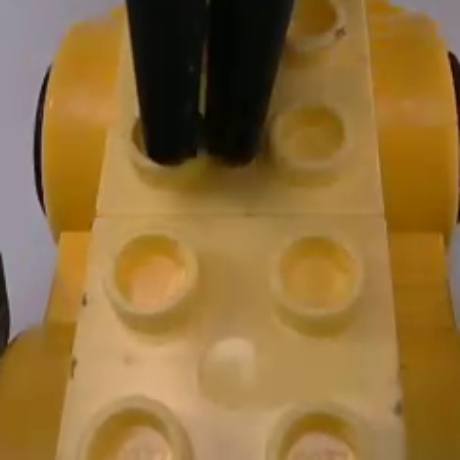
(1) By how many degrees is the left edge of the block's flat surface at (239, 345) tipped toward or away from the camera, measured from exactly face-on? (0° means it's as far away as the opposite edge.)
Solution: 4 degrees away
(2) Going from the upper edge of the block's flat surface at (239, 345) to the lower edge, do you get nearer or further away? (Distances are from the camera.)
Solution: nearer
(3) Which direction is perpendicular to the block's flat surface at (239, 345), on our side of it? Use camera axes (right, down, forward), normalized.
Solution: x=-0.08, y=-0.33, z=-0.94
